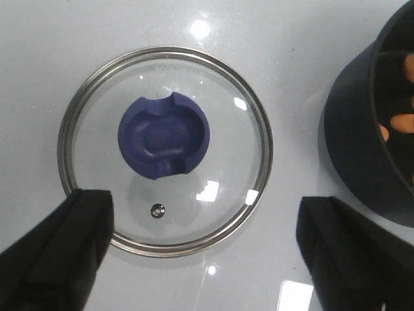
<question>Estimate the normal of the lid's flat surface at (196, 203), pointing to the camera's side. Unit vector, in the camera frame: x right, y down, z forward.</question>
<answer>[0.06, -0.14, -0.99]</answer>
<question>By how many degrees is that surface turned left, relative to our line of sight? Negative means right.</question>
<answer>-1</answer>
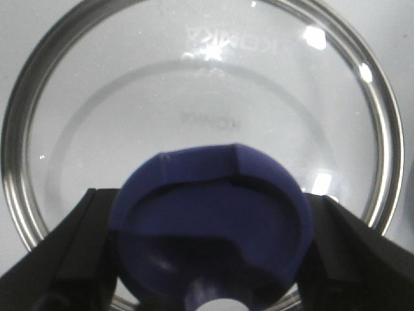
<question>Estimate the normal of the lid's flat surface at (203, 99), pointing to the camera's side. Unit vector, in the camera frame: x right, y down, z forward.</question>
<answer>[0.05, 0.21, -0.98]</answer>
